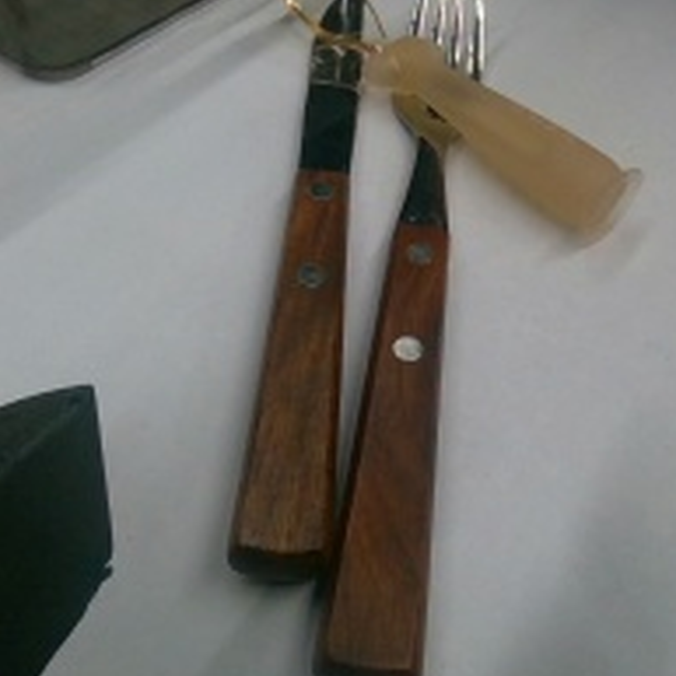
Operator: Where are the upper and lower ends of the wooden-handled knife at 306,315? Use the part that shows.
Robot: 338,43 and 275,580
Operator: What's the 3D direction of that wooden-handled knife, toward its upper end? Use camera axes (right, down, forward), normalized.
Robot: [0.06, -0.73, 0.68]
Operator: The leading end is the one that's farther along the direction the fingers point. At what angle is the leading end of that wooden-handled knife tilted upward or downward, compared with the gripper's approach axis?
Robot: 31° up
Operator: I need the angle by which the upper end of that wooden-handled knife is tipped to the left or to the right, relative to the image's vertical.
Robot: 7° right
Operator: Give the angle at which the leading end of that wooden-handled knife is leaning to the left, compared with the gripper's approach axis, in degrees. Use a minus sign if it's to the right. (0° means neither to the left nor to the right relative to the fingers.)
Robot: 0
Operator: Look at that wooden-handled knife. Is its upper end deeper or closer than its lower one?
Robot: Deeper
